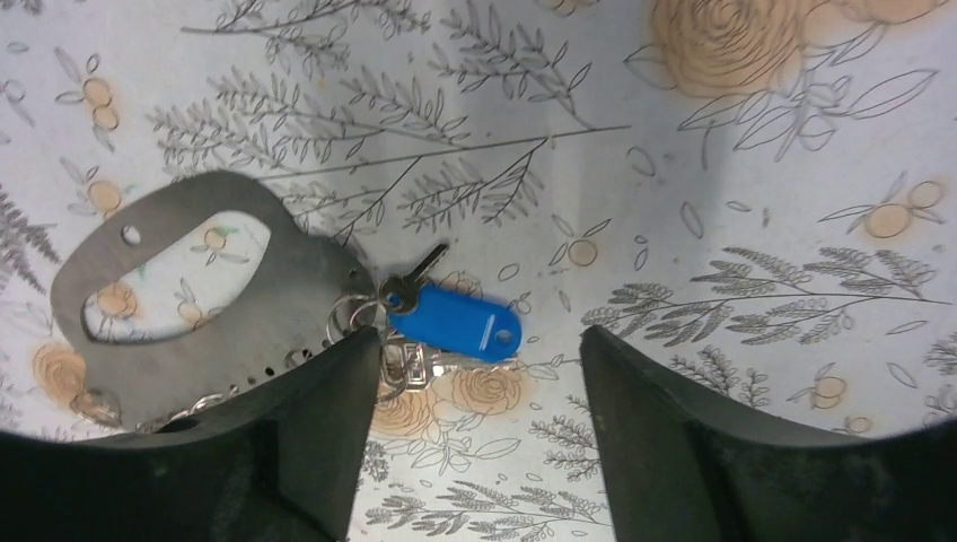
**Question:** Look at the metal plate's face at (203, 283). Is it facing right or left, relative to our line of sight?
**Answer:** Left

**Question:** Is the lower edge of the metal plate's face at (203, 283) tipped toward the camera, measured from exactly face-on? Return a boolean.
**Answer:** False

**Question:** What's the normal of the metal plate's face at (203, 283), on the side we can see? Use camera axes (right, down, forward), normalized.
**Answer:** x=-0.15, y=0.36, z=-0.92

